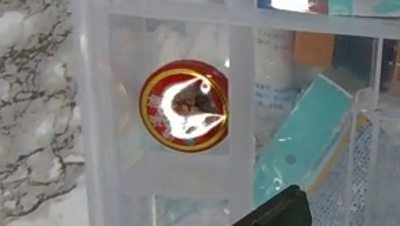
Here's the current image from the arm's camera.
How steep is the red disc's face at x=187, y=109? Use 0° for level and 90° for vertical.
1 deg
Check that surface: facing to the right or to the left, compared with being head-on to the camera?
left
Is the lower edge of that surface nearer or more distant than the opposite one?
more distant
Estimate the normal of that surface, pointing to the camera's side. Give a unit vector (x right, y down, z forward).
[-0.27, 0.29, -0.92]
